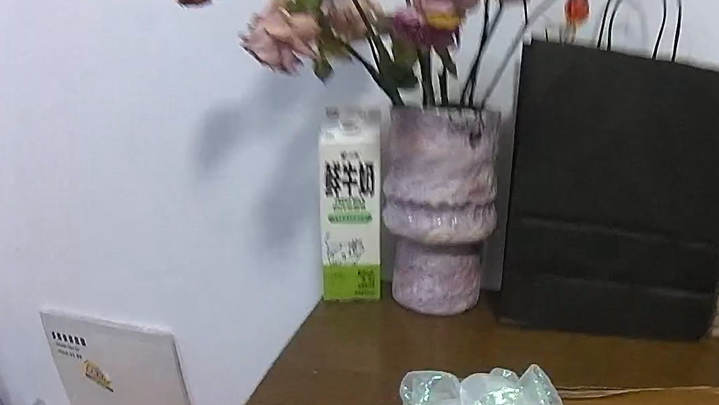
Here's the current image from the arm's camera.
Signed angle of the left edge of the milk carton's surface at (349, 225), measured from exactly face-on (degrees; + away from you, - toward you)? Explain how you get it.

Normal (right, down, forward): [-0.03, 0.22, -0.97]
Result: 3

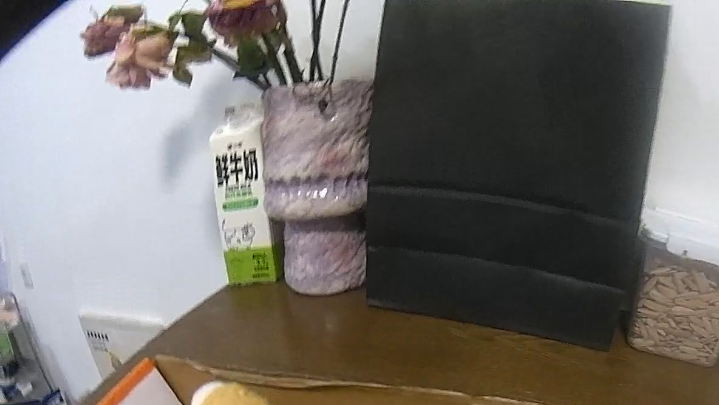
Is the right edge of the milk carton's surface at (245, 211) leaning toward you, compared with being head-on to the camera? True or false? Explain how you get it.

Normal (right, down, forward): [-0.24, 0.20, -0.95]
Result: true

